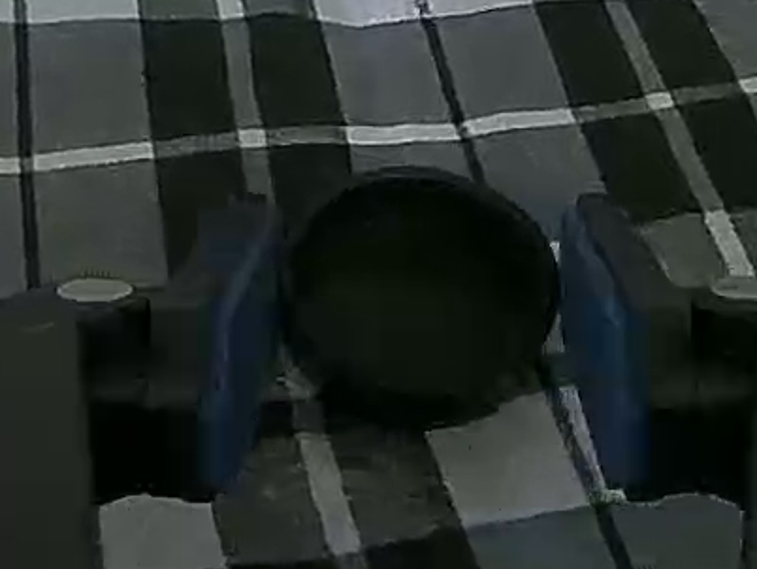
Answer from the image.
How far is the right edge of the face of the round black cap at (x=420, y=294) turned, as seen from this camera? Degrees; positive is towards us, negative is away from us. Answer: -6
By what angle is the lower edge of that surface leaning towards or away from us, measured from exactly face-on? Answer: 7° towards.
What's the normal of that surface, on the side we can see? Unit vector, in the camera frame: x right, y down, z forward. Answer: [0.07, -0.13, -0.99]
